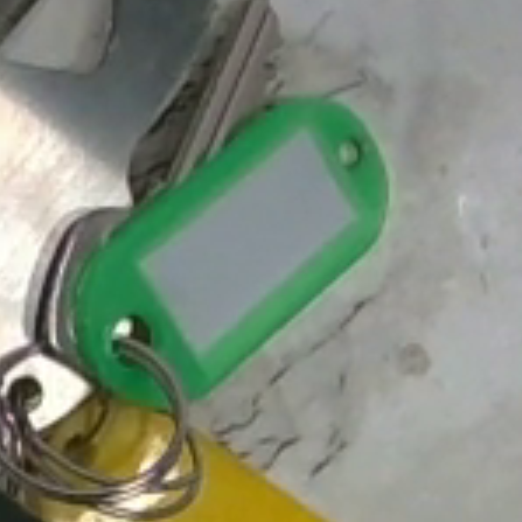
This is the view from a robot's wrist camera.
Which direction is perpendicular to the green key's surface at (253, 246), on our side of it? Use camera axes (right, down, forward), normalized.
x=0.60, y=-0.05, z=-0.80
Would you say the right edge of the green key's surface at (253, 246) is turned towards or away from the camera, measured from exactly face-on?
away from the camera
